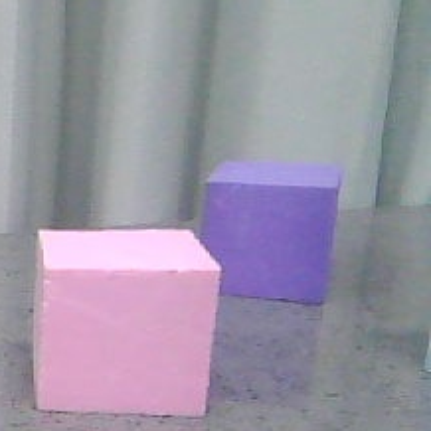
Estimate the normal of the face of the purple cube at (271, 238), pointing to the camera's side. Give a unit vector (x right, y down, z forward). [-0.15, 0.22, -0.96]
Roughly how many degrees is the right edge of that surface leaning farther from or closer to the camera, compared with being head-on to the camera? Closer by 6°.
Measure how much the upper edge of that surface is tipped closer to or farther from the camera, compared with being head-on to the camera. Closer by 14°.
